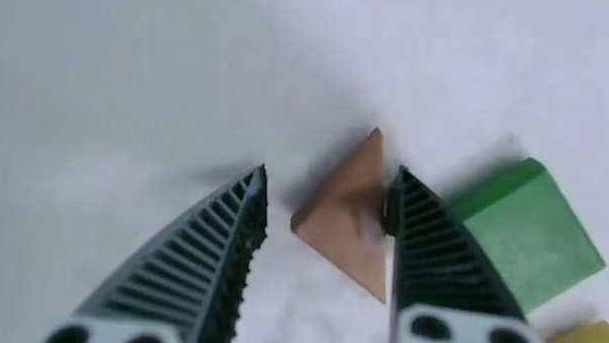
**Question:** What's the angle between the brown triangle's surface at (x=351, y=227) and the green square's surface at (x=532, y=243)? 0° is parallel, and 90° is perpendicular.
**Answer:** 6°.

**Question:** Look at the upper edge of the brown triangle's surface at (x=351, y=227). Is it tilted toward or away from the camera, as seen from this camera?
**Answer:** Toward the camera.

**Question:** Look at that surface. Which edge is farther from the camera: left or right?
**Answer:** The right edge.

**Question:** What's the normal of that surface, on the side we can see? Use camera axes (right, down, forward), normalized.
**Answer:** (0.13, 0.38, -0.92)

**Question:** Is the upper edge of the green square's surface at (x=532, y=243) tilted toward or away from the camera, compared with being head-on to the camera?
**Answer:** Toward the camera.

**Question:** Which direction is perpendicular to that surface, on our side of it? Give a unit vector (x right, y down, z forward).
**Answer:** (0.04, 0.42, -0.91)

